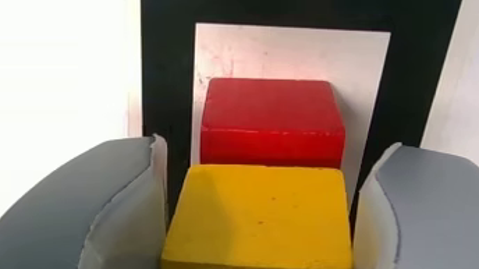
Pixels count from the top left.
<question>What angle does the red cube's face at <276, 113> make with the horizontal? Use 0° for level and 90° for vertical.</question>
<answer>89°</answer>
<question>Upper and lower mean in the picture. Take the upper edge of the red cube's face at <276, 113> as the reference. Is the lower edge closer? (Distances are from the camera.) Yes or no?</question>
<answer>yes</answer>
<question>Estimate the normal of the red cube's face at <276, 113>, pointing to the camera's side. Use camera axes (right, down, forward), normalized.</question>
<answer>x=0.04, y=-0.89, z=-0.45</answer>
